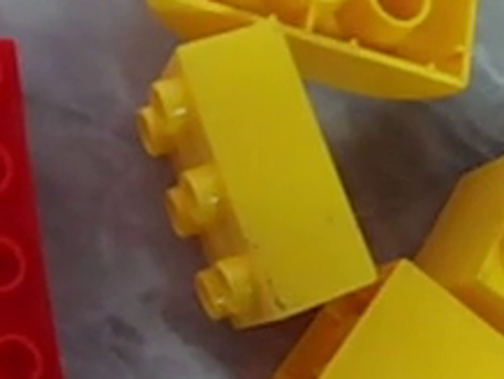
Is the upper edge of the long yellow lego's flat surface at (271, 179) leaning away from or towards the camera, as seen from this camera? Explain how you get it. Normal (right, down, forward): [0.24, -0.19, -0.95]
Result: away from the camera
